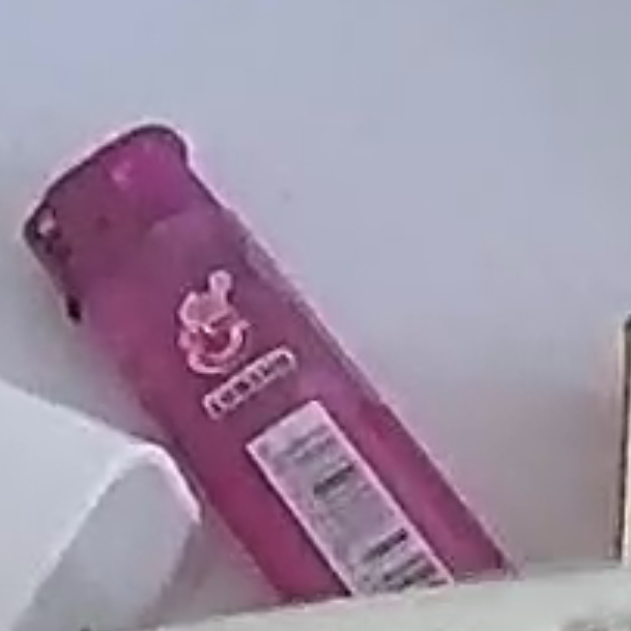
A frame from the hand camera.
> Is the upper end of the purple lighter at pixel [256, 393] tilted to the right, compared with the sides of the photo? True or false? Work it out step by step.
Ends: upper [74, 162]; lower [438, 626]
Result: false
